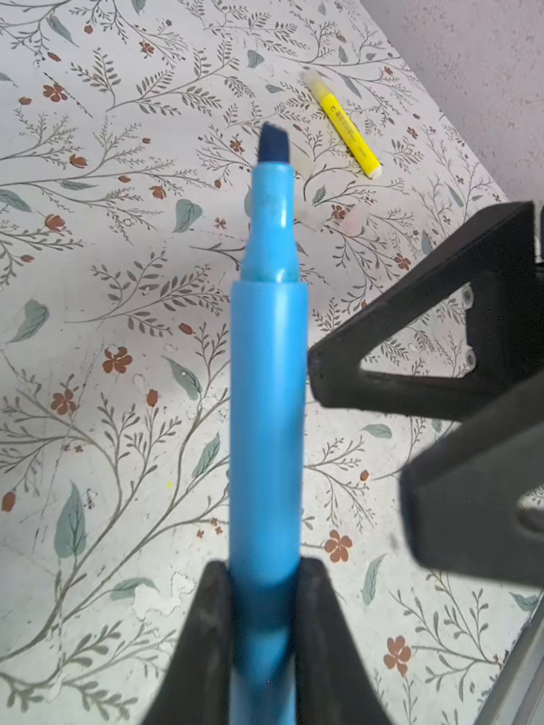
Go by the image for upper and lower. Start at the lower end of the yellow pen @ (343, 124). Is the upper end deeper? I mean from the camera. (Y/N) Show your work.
Ends: upper (306, 69); lower (378, 176)
Axis, lower to upper (right, down, forward): (-0.49, -0.85, 0.17)
Result: Y
